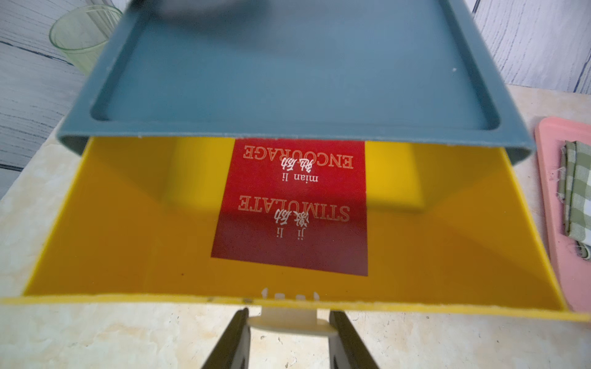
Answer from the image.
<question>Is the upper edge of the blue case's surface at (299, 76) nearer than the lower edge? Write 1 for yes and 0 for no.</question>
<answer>0</answer>
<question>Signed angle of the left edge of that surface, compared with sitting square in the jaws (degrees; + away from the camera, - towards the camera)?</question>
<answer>0</answer>
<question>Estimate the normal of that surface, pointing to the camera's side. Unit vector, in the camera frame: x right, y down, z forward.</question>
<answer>(0.01, -0.44, -0.90)</answer>
